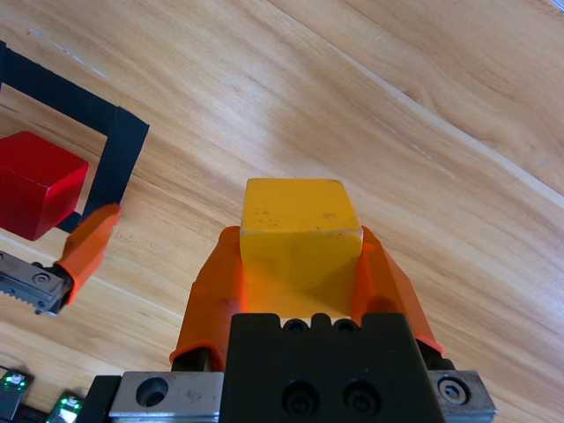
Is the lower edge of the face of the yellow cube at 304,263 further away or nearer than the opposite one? Further away
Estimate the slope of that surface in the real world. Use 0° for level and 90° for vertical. 5°
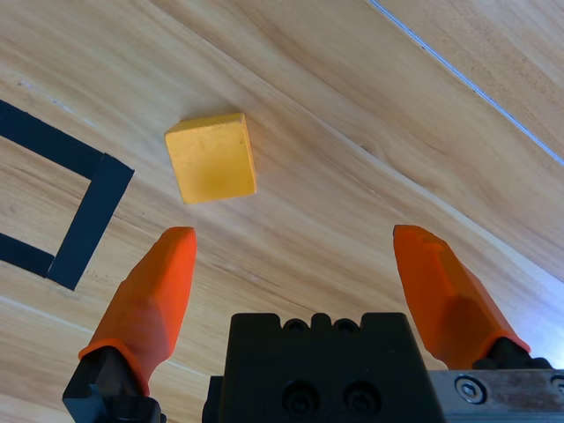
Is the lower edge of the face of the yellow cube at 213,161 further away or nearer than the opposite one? Further away
